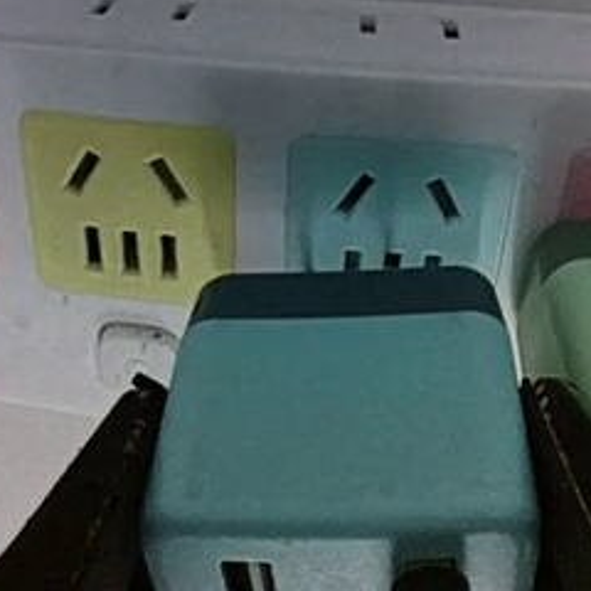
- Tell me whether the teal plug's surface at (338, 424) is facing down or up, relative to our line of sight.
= up
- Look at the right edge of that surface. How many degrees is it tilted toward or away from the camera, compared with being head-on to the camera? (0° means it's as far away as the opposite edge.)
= toward by 2 deg
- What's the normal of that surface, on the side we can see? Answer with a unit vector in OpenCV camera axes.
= (-0.06, -0.76, -0.65)
